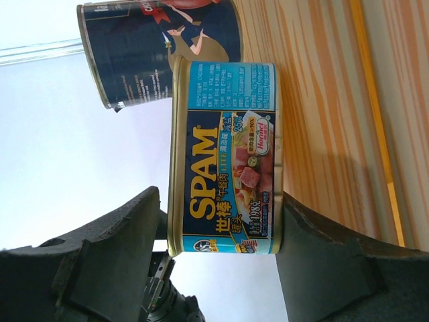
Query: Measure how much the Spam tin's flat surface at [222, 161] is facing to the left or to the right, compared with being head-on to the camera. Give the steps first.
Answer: Normal (right, down, forward): (-0.07, -0.11, -0.99)
Result: 2 deg to the left.
